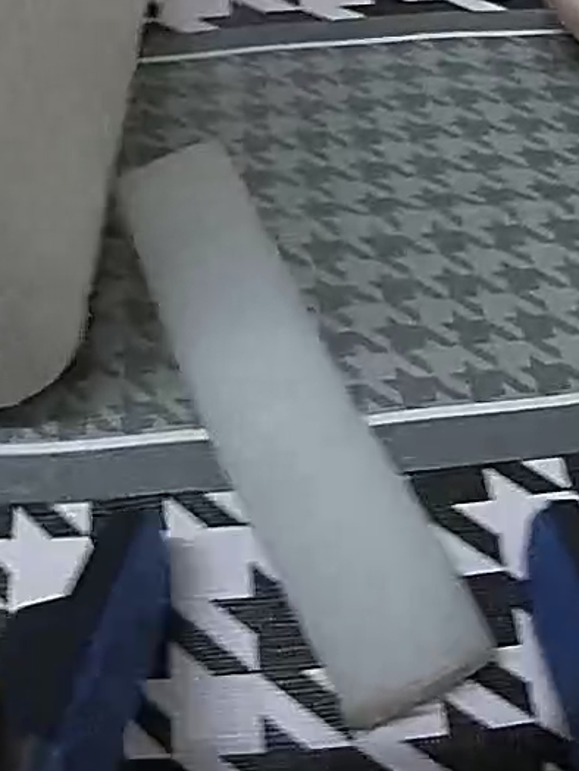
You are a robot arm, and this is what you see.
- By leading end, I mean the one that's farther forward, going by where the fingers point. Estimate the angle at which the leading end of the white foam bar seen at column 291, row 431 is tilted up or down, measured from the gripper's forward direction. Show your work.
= Ends: upper column 155, row 157; lower column 434, row 700
Axis, lower to upper (right, down, forward): [-0.40, -0.76, 0.51]
Fingers: [0.04, -0.37, 0.93]
Result: Up by 36 degrees.
